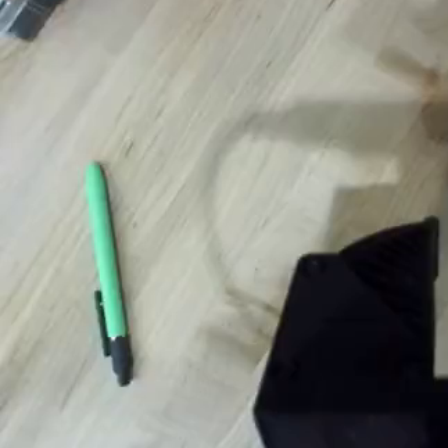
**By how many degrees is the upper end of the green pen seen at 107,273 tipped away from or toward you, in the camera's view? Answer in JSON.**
{"direction": "toward", "degrees": 6}

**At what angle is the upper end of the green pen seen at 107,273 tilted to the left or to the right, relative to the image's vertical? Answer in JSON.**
{"direction": "left", "degrees": 7}

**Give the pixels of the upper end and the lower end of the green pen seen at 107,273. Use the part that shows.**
93,162 and 122,385

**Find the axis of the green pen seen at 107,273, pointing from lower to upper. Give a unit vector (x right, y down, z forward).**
(-0.11, -0.99, -0.04)

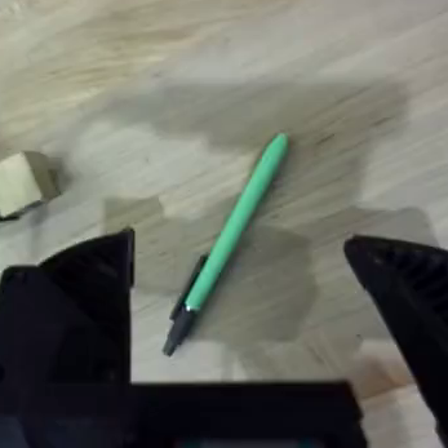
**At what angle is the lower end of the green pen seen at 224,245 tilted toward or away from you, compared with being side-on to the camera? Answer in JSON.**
{"direction": "away", "degrees": 6}

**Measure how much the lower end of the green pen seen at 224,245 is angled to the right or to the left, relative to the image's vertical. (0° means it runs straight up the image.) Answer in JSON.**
{"direction": "left", "degrees": 29}

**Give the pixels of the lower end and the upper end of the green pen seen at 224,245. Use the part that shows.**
163,353 and 285,135

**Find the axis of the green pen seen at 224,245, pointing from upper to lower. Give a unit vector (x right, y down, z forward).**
(-0.48, 0.88, 0.05)

